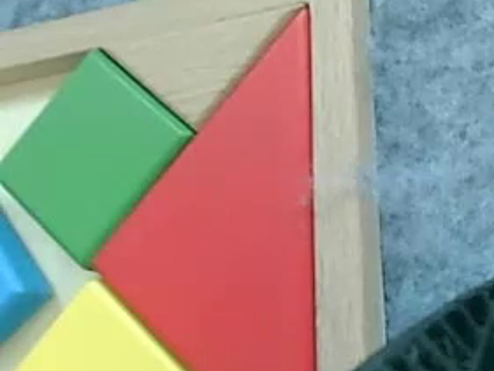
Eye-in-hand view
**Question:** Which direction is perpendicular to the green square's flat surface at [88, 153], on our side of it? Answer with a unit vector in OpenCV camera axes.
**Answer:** (-0.55, -0.21, -0.81)

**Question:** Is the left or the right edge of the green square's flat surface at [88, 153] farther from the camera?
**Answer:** left

